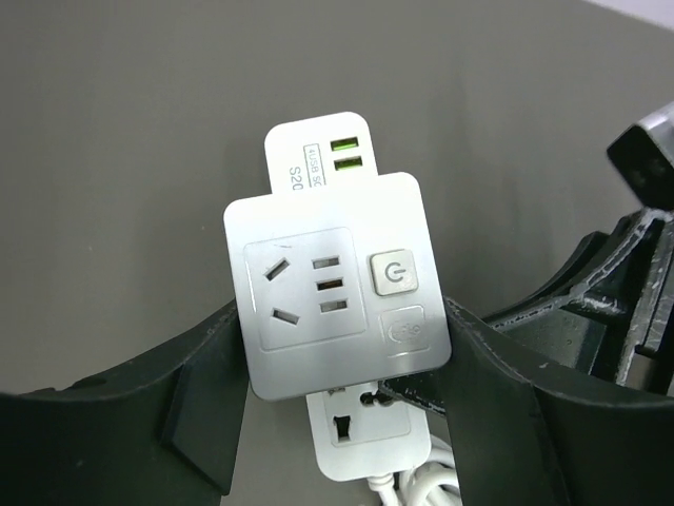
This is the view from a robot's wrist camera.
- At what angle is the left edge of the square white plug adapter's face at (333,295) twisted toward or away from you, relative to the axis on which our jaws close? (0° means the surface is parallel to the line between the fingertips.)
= Toward by 4 deg.
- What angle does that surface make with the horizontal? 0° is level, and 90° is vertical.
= 17 deg.
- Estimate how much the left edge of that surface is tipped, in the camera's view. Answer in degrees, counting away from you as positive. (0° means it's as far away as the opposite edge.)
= -1
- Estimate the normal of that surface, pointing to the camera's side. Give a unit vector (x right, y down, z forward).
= x=0.03, y=-0.11, z=-0.99
